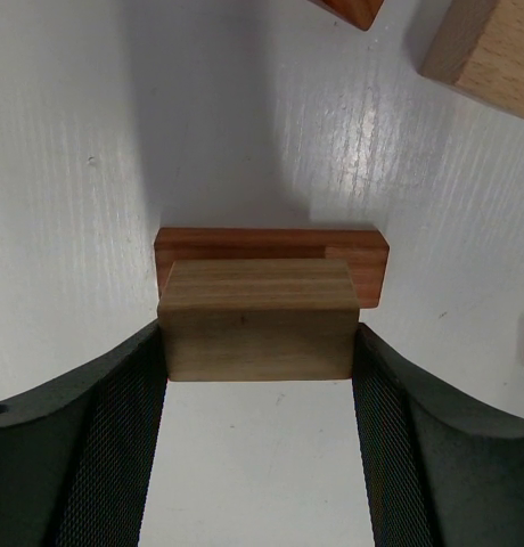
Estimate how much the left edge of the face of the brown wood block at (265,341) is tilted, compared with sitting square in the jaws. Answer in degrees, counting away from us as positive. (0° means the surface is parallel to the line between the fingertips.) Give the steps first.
Normal (right, down, forward): (-0.02, 0.49, -0.87)
Line between the fingertips: (1.00, 0.01, -0.05)
Result: -2
